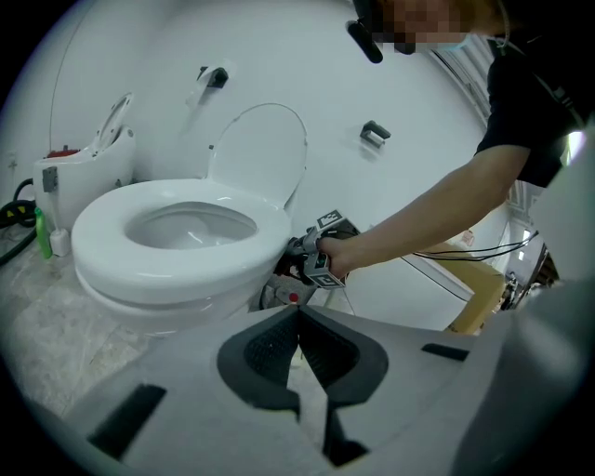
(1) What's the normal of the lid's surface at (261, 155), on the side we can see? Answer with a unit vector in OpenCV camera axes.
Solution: (0.17, 0.13, -0.98)
